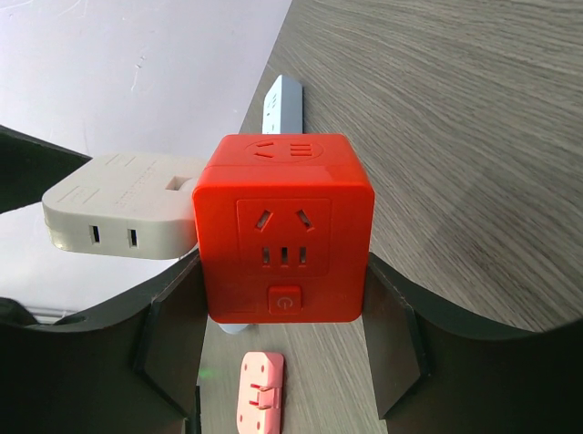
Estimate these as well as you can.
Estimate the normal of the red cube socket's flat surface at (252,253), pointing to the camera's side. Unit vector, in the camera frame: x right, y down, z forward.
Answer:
(0.02, 0.45, -0.89)
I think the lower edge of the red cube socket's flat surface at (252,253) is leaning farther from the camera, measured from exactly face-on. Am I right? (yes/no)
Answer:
Yes
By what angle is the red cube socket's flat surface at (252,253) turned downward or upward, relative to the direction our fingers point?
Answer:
24 degrees up
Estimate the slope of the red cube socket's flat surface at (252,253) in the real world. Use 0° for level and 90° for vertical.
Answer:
75 degrees
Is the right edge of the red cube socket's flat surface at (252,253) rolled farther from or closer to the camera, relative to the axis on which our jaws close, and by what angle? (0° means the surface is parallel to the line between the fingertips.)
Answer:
1 degree farther
